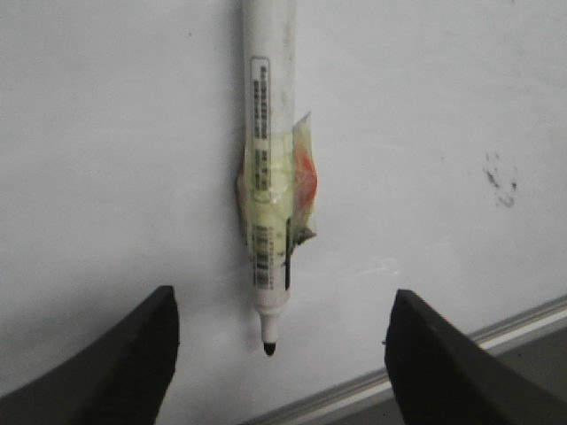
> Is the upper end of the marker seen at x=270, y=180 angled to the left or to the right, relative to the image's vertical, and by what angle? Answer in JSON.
{"direction": "none", "degrees": 0}
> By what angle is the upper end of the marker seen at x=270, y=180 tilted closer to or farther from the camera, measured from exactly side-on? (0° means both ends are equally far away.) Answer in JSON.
{"direction": "closer", "degrees": 23}
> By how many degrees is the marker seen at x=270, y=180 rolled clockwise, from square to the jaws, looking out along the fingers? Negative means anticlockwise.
-2
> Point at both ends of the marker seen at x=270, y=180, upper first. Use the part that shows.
x=269, y=0 and x=270, y=355
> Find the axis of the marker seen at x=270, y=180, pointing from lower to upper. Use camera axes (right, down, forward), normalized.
x=0.01, y=-0.92, z=-0.40
